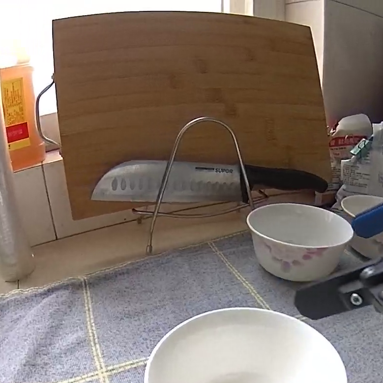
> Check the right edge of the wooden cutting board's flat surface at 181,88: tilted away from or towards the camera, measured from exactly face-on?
Away
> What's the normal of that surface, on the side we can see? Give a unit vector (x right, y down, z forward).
[0.34, -0.04, -0.94]
